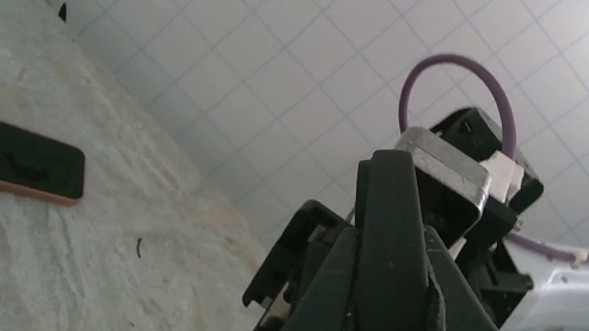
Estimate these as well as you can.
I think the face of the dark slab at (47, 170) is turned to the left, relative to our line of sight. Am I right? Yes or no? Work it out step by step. Normal (right, down, forward): (0.72, -0.55, -0.42)
Result: no
